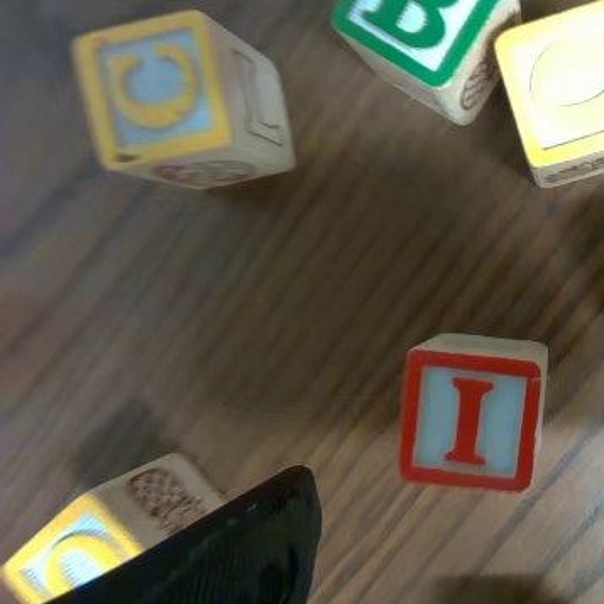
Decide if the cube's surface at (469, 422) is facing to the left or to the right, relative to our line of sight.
to the left
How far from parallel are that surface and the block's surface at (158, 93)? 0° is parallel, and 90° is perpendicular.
2 deg
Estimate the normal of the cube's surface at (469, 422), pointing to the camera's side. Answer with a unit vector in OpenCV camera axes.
(-0.43, 0.05, -0.90)
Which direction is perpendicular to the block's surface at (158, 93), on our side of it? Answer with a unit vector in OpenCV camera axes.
(-0.41, 0.07, -0.91)
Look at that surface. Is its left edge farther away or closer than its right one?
farther away
